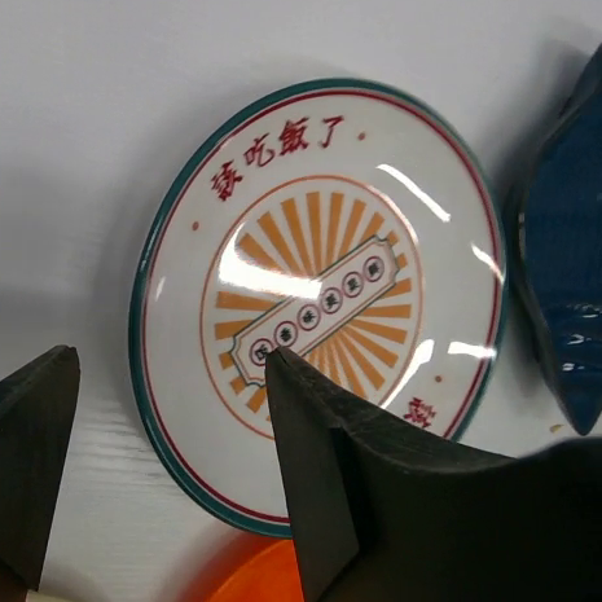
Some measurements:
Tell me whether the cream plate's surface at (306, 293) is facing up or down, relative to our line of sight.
down
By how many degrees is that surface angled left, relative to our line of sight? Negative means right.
-36
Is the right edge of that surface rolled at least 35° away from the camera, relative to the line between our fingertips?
no
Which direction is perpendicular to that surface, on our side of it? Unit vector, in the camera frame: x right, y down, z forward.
x=0.57, y=0.15, z=-0.80
